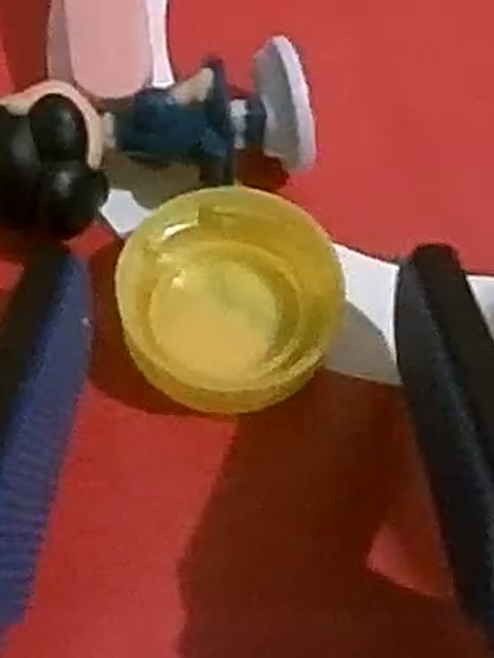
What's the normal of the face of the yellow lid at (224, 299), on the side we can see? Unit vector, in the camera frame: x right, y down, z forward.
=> [0.12, -0.07, -0.99]
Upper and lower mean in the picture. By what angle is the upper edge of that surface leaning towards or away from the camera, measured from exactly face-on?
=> 6 deg away from the camera
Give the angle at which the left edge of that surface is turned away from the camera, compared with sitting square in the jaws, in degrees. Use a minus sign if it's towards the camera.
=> -6
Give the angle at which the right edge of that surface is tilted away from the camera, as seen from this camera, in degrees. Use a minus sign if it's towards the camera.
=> 6
